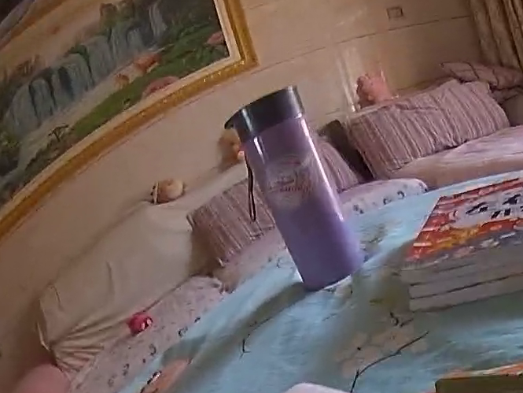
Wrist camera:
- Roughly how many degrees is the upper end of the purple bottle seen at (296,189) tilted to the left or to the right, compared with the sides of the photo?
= 22° left
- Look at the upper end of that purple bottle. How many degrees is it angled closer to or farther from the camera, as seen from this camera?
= 1° farther
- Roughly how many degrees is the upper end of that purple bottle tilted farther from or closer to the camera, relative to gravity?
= 4° farther
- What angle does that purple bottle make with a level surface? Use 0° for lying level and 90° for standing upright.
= 86°
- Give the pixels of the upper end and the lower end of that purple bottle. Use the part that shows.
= (260,97) and (336,283)
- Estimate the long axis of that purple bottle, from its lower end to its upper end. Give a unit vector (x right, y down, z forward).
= x=-0.44, y=-0.90, z=0.03
